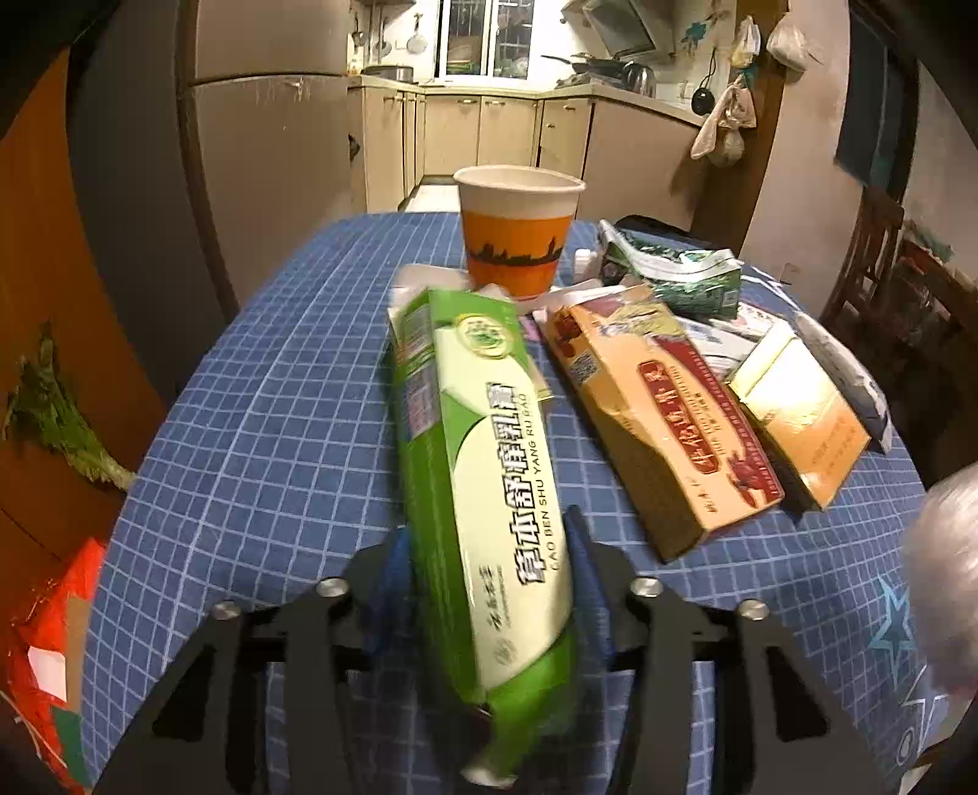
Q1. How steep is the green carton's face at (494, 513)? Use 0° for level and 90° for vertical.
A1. 19°

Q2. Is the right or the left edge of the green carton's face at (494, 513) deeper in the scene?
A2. The right edge

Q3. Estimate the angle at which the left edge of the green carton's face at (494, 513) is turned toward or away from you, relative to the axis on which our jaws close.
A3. 21° toward me

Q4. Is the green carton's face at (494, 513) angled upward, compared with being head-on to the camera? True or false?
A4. True

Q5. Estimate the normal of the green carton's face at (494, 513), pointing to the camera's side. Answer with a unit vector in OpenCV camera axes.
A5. x=0.37, y=-0.56, z=-0.74

